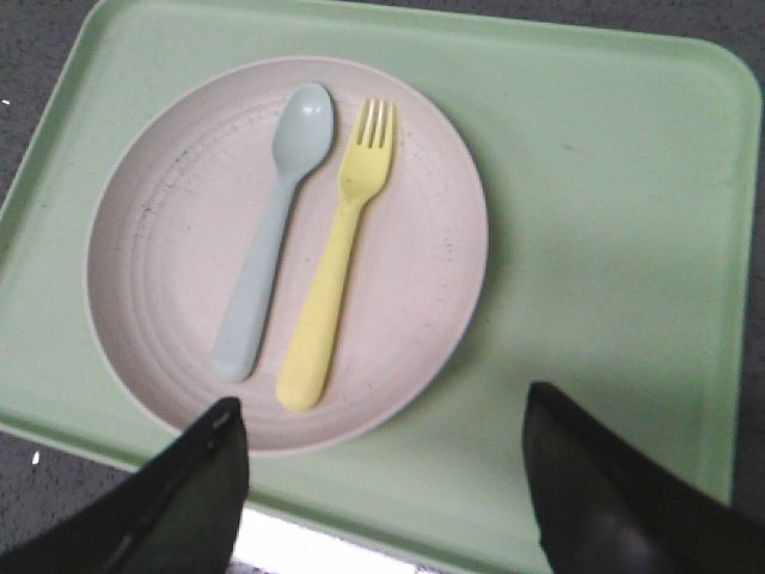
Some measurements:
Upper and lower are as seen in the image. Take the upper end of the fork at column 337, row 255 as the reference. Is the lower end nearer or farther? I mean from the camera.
Nearer.
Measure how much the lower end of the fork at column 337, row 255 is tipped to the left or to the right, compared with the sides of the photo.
Left by 17°.
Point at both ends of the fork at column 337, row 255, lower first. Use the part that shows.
column 289, row 410 and column 385, row 100
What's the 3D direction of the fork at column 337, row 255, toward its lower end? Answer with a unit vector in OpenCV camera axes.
x=-0.26, y=0.93, z=-0.27
